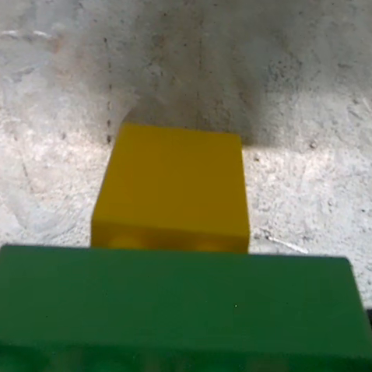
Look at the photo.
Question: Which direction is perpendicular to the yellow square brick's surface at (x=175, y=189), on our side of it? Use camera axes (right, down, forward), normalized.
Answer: x=0.08, y=-0.83, z=-0.55

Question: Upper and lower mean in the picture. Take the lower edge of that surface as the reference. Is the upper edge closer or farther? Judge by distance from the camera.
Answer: farther

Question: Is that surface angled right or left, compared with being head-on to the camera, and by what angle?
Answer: right by 8 deg

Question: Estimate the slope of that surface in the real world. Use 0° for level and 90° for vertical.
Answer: 89 deg

